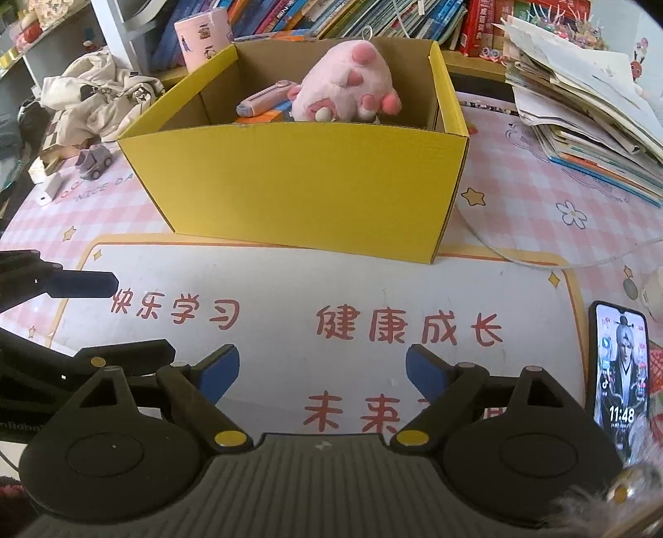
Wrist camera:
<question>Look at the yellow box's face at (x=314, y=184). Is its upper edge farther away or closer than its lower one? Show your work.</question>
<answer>Normal (right, down, forward): (-0.19, 0.83, -0.52)
Result: closer</answer>
